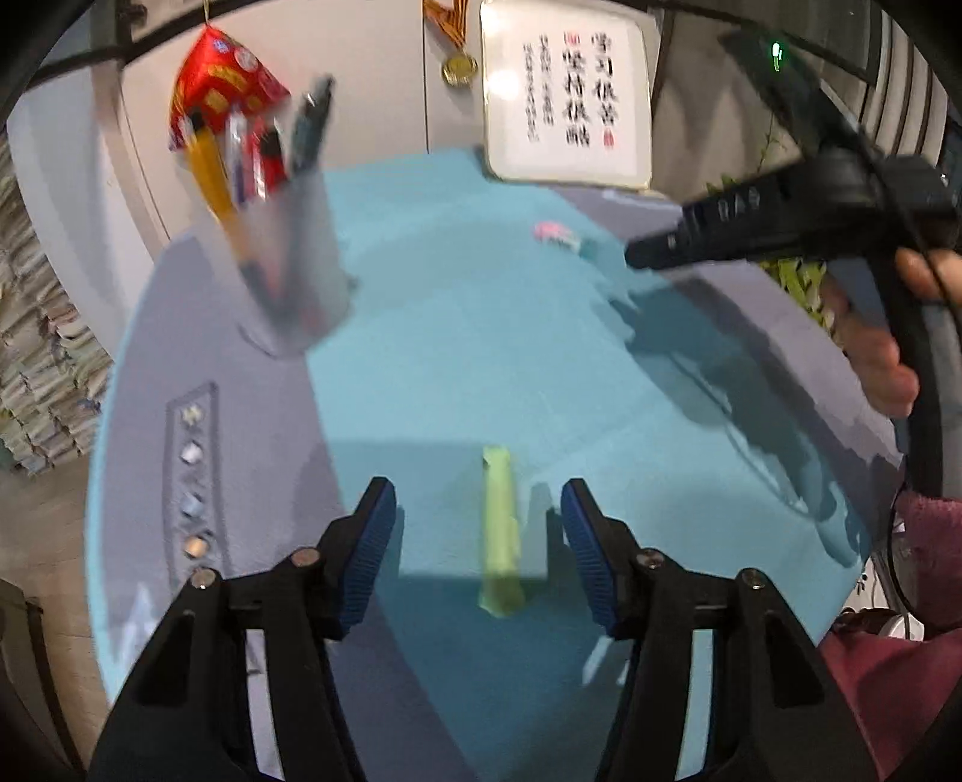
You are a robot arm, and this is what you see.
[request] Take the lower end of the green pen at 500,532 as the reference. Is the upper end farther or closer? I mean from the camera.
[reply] farther
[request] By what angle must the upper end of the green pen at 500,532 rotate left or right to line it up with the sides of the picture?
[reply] turn it right by 1°
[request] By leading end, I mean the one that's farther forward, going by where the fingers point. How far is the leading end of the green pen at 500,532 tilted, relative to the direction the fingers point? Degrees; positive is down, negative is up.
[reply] -39
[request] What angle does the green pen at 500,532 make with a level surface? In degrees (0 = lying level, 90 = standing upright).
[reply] 0°
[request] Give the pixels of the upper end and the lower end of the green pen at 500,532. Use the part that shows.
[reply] 497,446 and 502,618
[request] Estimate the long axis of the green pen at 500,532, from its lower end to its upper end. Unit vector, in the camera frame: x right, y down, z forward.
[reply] x=0.00, y=-0.81, z=0.59
